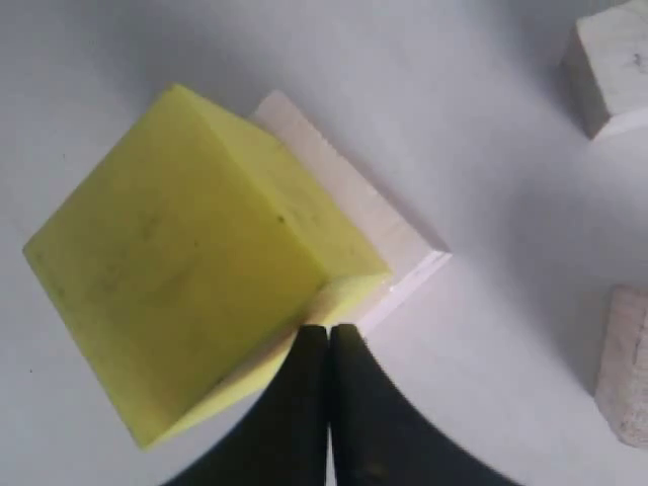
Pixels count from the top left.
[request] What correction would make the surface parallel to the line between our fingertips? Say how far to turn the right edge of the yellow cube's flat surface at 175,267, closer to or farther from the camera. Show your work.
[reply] Normal (right, down, forward): (-0.39, -0.03, -0.92)
Line between the fingertips: (1.00, 0.02, 0.02)
Result: Turn it 24 degrees farther from the camera.
